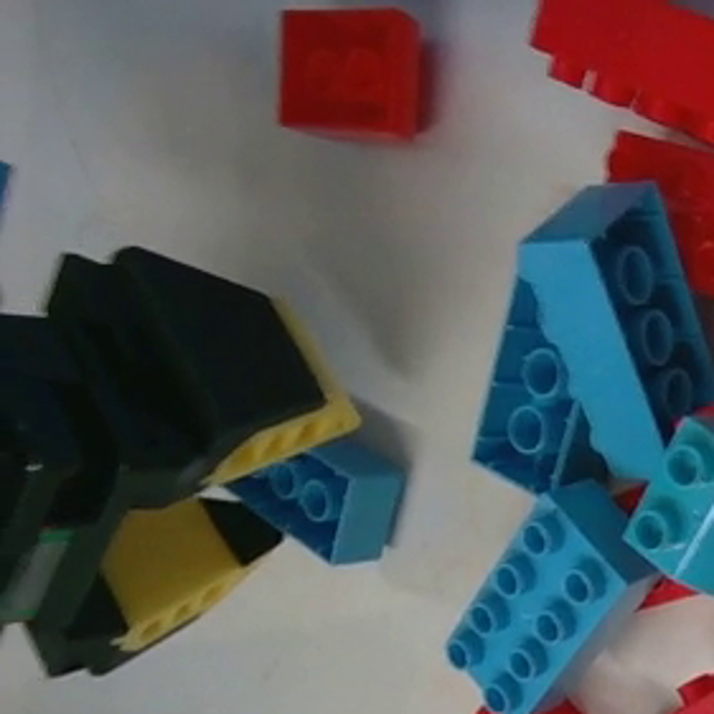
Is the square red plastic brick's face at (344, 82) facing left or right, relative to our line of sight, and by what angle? 44 degrees left.
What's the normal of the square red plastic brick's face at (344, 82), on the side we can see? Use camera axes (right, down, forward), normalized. (-0.69, -0.01, -0.73)
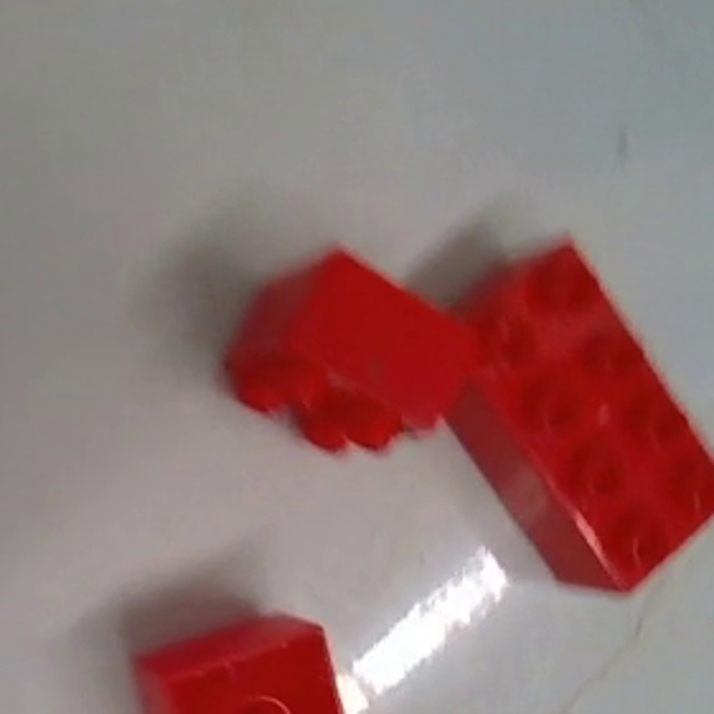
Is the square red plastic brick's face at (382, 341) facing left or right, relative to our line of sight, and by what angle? 28 degrees right.
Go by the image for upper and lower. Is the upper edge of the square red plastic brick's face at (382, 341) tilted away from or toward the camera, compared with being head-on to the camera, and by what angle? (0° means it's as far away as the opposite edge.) 5 degrees away.
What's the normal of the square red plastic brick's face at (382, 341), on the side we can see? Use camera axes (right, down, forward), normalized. (0.44, -0.07, -0.89)
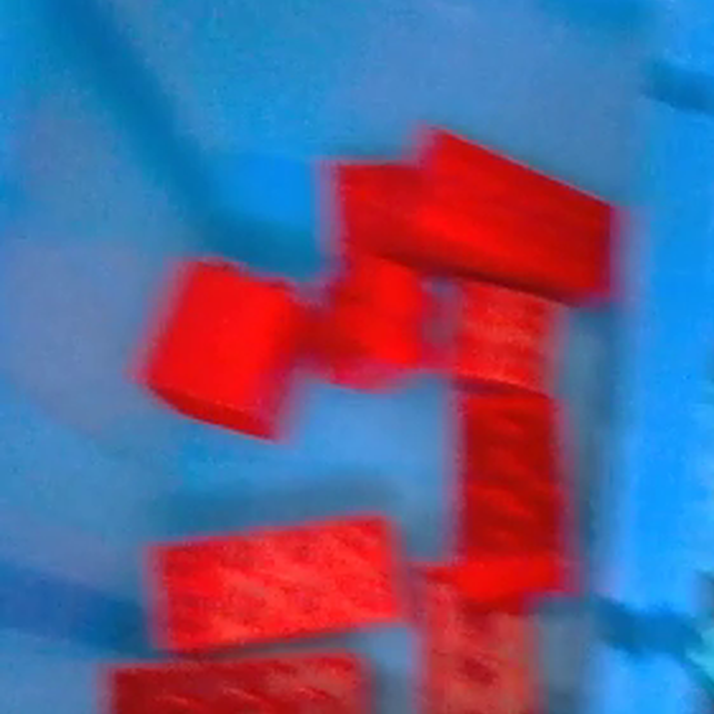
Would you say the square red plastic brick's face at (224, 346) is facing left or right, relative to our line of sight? Left.
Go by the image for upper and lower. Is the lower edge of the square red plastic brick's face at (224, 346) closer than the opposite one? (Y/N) Y
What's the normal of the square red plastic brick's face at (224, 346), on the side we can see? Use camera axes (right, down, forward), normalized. (-0.14, -0.32, -0.94)
